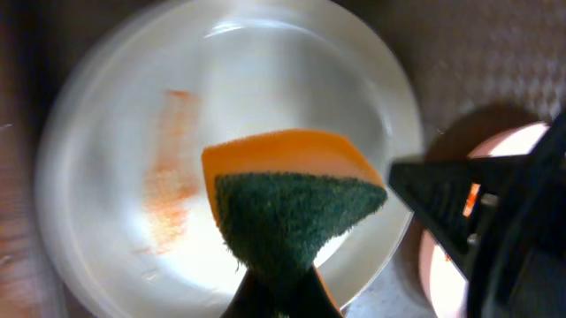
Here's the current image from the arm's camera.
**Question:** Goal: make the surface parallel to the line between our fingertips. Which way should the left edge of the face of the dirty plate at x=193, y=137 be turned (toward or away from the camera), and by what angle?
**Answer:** Turn it 21° away from the camera

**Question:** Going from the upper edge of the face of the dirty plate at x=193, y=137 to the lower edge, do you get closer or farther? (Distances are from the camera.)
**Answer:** Farther

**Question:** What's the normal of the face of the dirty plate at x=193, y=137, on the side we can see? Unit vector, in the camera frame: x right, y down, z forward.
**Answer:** (0.35, 0.22, -0.91)

